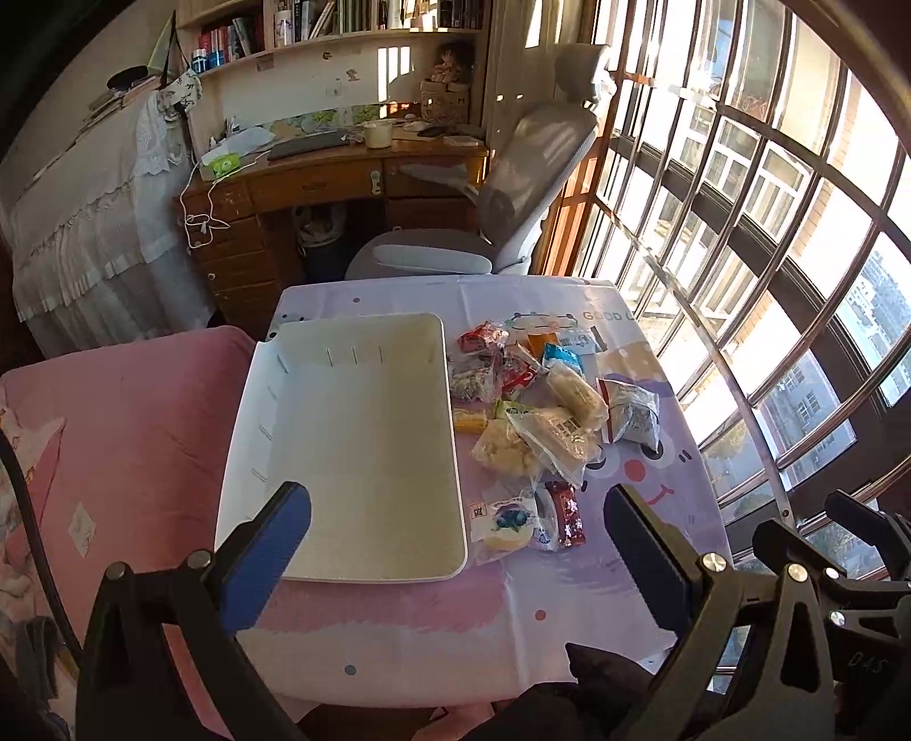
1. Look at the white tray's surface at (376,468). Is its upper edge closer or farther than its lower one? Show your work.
Normal (right, down, forward): x=0.04, y=-0.62, z=-0.78
Result: Farther
